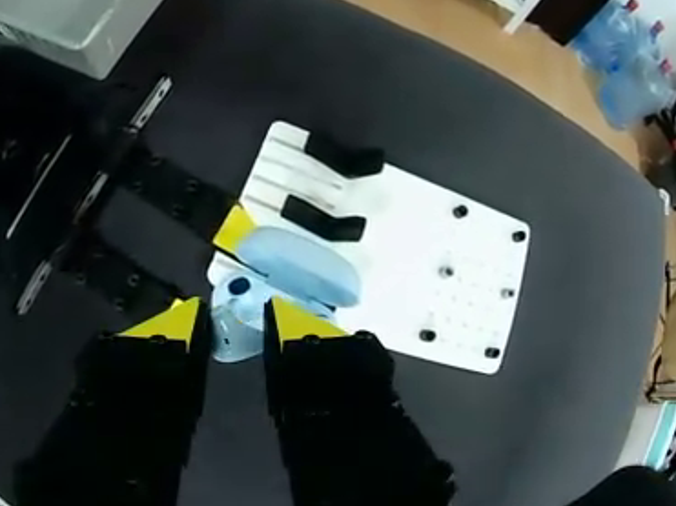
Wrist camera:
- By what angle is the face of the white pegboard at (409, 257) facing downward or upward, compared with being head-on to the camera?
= up by 8 degrees
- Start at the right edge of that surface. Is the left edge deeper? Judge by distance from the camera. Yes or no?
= no
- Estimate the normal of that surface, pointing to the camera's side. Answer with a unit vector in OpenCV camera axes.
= [0.26, -0.13, -0.96]
